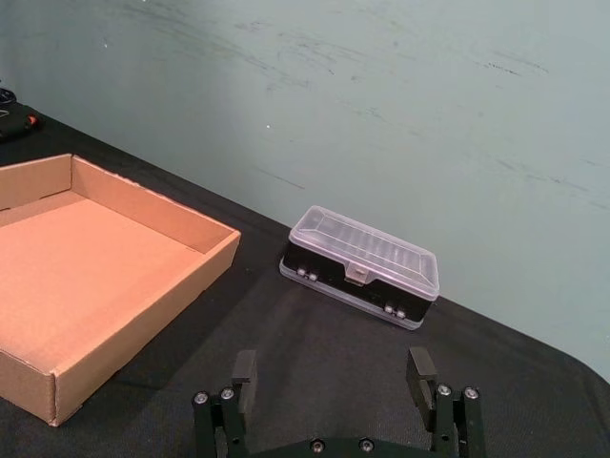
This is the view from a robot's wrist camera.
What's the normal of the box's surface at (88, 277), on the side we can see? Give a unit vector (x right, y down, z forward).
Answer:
(0.31, -0.84, -0.44)
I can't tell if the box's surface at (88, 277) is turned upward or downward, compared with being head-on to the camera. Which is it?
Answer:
upward
